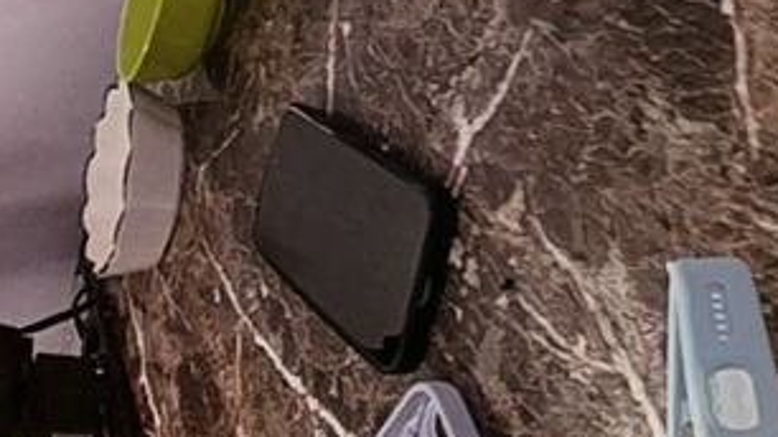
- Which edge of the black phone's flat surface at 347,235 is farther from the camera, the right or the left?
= the left edge
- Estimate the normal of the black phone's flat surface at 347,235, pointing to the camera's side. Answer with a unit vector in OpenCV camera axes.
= (-0.85, -0.10, -0.52)
